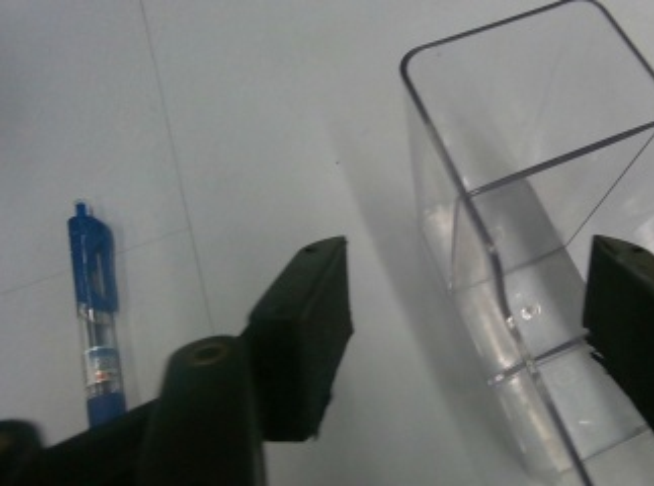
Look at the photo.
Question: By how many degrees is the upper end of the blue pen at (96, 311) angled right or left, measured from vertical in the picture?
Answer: 5 degrees left

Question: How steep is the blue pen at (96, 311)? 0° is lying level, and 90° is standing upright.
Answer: 0 degrees

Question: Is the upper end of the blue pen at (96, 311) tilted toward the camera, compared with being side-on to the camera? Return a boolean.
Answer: false

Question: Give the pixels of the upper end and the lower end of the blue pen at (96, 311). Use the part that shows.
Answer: (88, 203) and (105, 423)

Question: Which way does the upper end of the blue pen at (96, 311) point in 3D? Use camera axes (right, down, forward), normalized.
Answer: x=-0.24, y=-0.89, z=0.40

